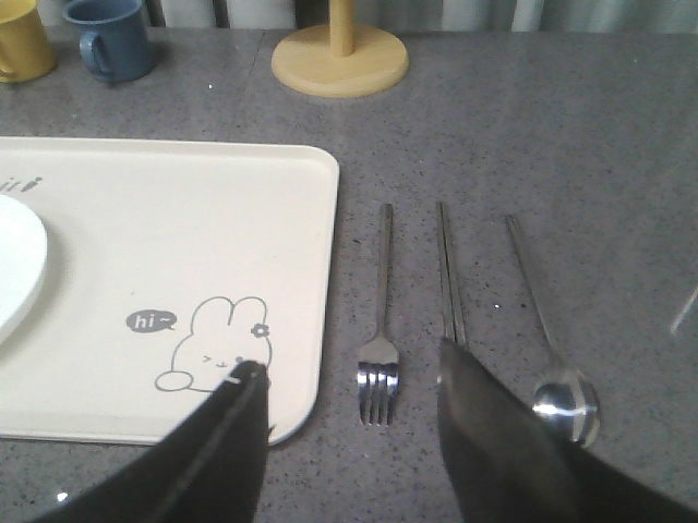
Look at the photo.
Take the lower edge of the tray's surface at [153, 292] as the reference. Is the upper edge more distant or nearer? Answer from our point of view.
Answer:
More distant
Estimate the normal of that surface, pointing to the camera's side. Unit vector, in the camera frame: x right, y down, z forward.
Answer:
[0.00, -0.67, -0.74]
